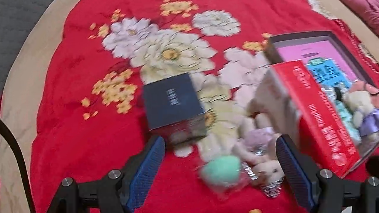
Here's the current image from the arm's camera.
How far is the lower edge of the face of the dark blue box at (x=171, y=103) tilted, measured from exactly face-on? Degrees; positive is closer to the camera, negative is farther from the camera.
32

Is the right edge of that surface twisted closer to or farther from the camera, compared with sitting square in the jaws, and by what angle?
3 degrees farther

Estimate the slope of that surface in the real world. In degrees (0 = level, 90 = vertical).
4 degrees

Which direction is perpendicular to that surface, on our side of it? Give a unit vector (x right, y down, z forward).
(-0.08, -0.51, -0.86)

